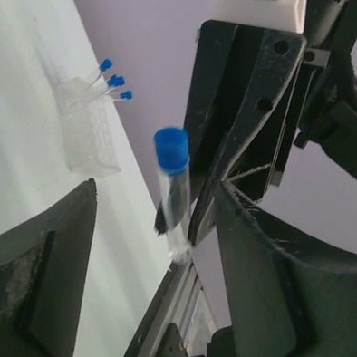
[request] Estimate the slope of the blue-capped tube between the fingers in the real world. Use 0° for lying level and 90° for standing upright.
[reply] 22 degrees
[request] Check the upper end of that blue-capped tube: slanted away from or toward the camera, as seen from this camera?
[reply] Toward the camera
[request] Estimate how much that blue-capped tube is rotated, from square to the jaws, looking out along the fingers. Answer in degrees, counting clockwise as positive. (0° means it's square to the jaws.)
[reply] -4
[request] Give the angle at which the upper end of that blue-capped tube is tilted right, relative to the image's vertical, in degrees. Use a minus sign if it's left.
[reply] -4
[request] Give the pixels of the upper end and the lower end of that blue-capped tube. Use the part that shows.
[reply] column 171, row 127 and column 180, row 263
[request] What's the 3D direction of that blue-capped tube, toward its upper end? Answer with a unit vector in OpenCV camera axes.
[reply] [-0.04, -0.69, -0.72]
